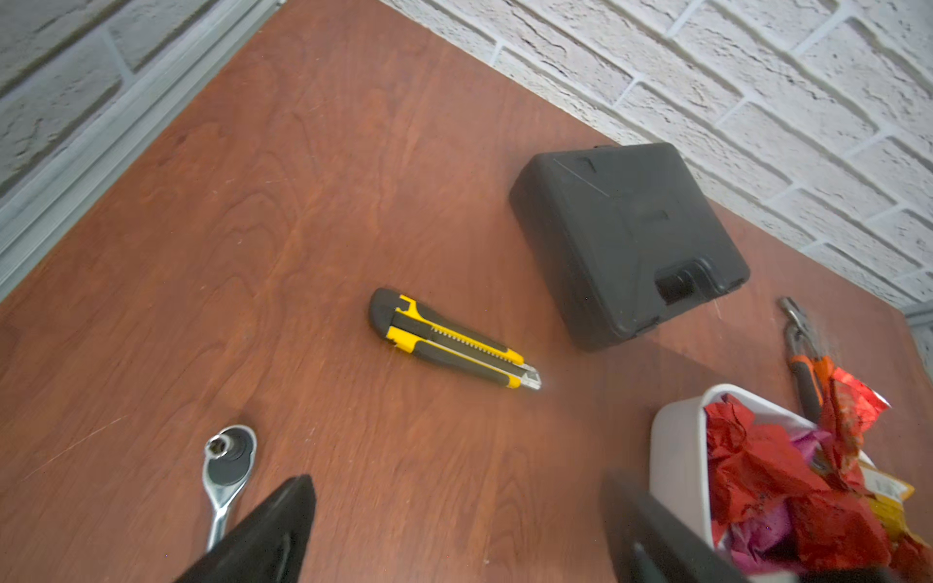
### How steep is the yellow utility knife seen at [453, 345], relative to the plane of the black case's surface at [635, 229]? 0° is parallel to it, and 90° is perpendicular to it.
4 degrees

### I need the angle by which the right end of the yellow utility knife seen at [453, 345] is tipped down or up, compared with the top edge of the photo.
24 degrees down

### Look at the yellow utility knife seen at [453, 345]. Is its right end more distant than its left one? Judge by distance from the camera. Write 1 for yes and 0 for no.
1

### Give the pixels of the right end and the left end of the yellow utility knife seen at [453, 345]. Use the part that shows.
[541, 384] and [367, 307]

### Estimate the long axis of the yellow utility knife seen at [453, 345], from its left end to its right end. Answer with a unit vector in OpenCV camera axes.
(0.88, 0.40, 0.24)

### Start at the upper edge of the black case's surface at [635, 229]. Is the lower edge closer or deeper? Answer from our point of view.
closer

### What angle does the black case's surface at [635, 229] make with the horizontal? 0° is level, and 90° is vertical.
0 degrees

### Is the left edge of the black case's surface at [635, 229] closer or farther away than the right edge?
closer

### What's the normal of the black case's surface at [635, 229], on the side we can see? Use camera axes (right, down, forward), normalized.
(0.33, -0.38, -0.86)

